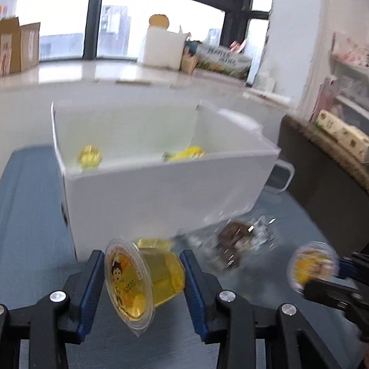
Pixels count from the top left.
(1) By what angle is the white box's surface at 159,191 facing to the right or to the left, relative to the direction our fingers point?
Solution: 26° to the right
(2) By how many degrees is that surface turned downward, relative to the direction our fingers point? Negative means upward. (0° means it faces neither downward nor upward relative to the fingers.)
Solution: 28
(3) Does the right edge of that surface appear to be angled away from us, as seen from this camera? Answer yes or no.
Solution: yes
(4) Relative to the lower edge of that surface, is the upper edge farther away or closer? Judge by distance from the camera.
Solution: closer
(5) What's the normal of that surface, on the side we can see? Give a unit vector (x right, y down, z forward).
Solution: (0.53, 0.59, -0.61)
